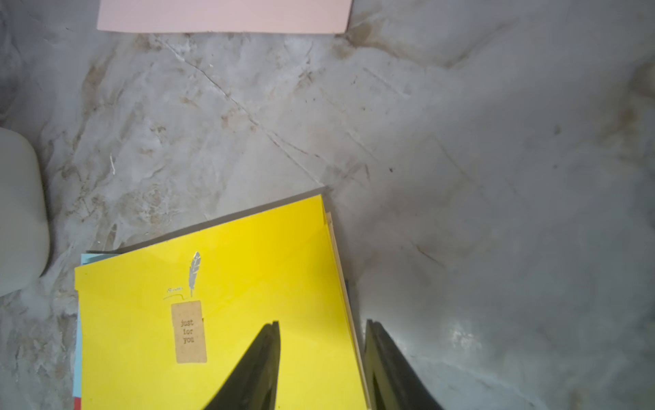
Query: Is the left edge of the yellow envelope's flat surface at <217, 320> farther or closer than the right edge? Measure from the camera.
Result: farther
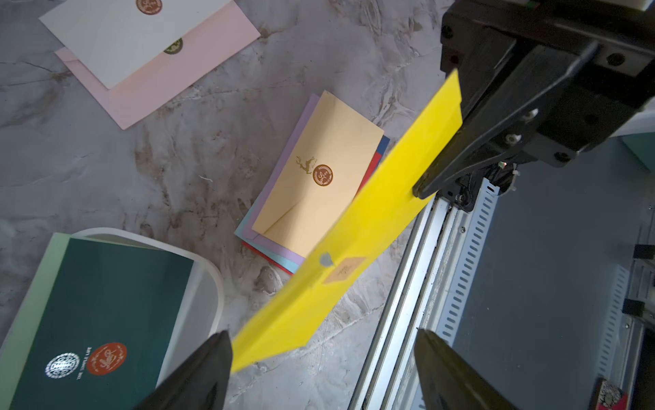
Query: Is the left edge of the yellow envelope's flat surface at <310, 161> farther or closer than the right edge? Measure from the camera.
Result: closer
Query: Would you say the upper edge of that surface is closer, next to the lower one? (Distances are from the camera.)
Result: no
